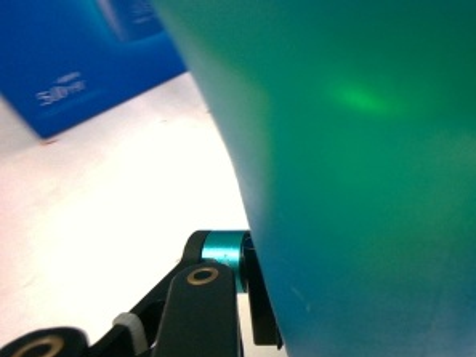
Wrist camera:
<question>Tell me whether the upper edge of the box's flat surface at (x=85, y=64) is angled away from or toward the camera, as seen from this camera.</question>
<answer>toward</answer>
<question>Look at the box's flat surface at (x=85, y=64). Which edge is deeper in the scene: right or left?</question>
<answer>right</answer>
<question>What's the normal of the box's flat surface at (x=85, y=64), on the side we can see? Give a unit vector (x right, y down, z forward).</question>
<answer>[0.62, 0.48, -0.63]</answer>
